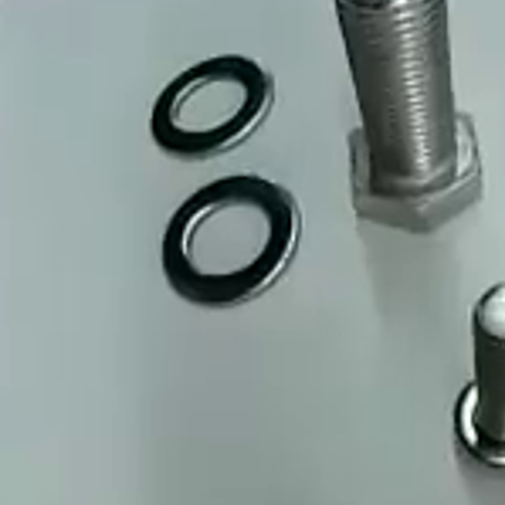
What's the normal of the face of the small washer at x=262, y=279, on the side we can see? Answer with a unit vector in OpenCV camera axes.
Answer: x=-0.31, y=-0.48, z=-0.82
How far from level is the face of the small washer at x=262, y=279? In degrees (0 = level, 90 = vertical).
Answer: 1 degree
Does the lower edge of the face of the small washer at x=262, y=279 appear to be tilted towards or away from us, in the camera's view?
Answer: Towards us
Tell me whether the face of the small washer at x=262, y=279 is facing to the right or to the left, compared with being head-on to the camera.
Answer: To the left
